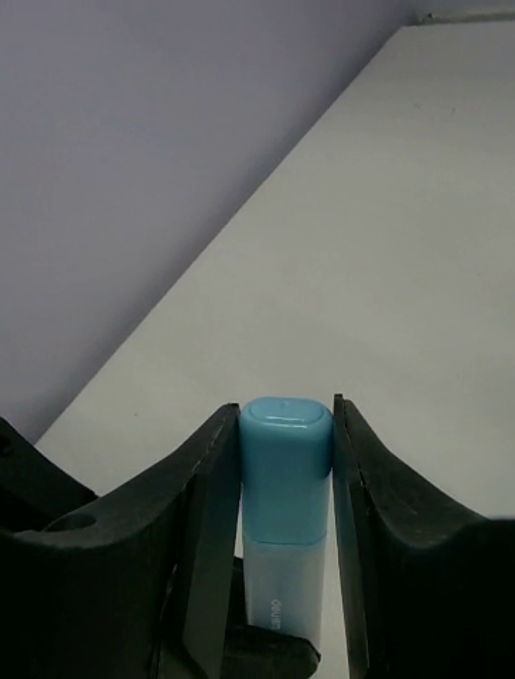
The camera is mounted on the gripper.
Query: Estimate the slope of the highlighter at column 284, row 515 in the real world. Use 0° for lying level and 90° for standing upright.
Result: 53°
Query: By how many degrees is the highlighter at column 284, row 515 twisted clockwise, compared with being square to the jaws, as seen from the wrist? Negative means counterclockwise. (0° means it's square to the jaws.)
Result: 3
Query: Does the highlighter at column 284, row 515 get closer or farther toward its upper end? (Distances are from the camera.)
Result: Closer
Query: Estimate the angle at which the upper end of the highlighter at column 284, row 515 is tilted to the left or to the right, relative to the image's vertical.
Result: 1° to the right
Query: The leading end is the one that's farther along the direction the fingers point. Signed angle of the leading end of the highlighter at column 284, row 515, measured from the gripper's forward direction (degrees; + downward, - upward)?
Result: -72
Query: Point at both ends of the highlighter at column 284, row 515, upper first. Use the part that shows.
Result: column 286, row 398 and column 283, row 647
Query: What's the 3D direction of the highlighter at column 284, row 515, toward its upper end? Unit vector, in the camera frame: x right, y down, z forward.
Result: [-0.02, -0.85, -0.52]
